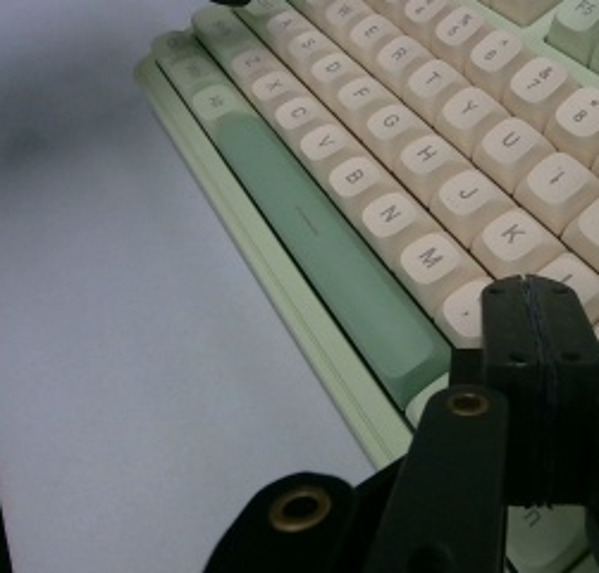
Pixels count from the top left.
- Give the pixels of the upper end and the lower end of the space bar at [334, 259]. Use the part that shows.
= [227, 115] and [430, 386]
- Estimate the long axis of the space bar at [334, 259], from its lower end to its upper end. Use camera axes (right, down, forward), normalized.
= [-0.41, -0.64, 0.65]
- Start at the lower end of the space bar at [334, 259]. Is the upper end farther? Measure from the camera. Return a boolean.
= True
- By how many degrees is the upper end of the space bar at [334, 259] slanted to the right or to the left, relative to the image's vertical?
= 37 deg left
